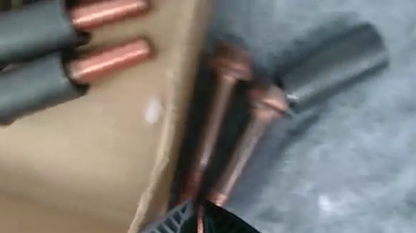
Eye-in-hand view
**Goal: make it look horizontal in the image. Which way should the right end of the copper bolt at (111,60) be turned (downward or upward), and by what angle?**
turn it 20° down

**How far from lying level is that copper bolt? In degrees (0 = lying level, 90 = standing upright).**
7°

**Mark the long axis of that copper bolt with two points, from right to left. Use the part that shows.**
(152,46) and (69,76)

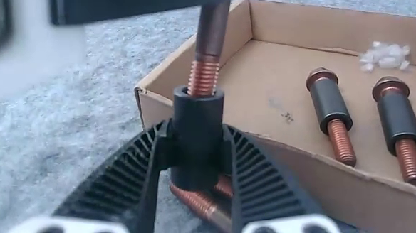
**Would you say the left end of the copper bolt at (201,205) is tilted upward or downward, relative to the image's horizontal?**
up

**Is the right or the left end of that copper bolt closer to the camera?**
right

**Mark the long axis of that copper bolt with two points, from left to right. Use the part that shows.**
(169,186) and (233,226)

